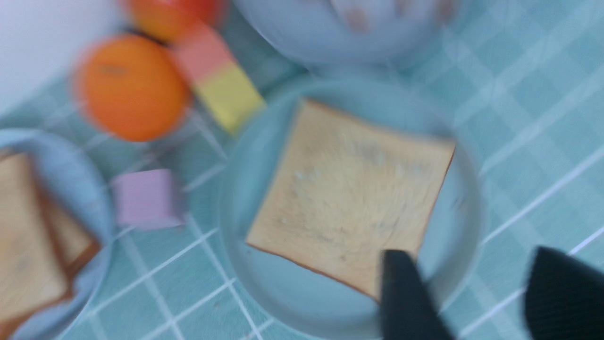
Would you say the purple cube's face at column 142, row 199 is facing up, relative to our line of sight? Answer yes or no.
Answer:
yes
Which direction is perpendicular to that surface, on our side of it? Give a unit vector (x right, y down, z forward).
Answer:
[-0.05, -0.19, -0.98]
